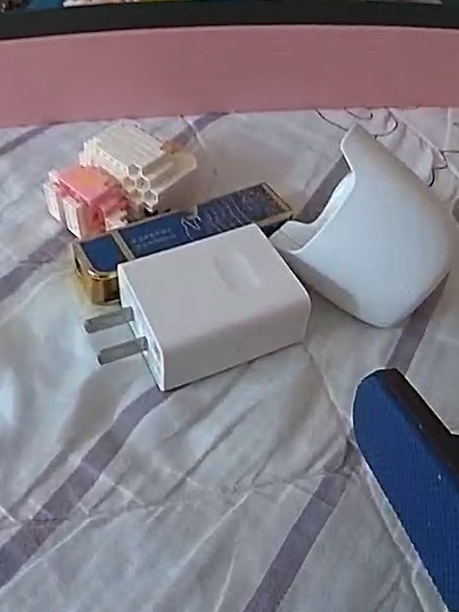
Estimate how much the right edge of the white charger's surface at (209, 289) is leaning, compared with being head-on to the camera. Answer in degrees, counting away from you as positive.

3

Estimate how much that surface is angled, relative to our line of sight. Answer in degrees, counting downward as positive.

-39

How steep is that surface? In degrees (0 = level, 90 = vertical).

2°.

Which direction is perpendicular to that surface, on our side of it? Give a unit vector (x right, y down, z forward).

(0.07, -0.61, -0.79)

